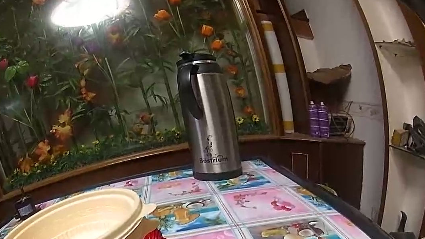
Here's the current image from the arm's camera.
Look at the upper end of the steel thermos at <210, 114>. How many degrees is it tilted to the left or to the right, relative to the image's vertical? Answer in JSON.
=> {"direction": "left", "degrees": 9}
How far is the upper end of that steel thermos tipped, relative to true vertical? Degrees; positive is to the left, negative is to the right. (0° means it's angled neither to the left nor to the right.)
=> -2
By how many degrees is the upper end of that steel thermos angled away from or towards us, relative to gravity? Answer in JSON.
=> {"direction": "towards", "degrees": 6}
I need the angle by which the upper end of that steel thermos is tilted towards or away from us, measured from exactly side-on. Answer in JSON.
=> {"direction": "towards", "degrees": 8}
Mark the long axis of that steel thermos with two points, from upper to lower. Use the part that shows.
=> <197, 49> and <217, 181>
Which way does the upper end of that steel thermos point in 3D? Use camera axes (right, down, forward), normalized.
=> x=-0.10, y=-0.98, z=-0.14
